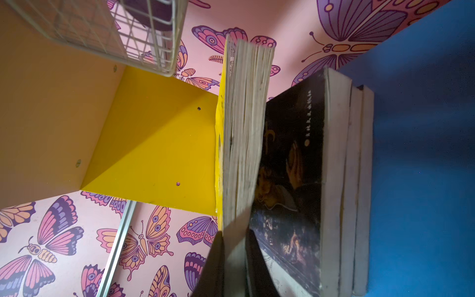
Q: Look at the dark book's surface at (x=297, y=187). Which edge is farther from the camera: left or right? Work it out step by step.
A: Normal (right, down, forward): (-0.93, -0.13, -0.34)
Result: the left edge
